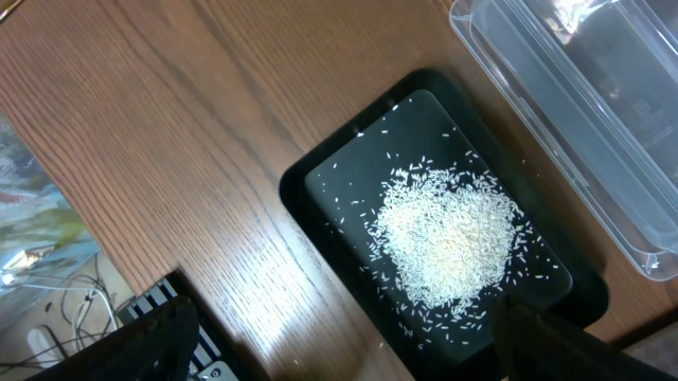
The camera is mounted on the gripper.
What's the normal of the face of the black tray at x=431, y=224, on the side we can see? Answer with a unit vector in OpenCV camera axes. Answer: [-0.12, 0.05, -0.99]
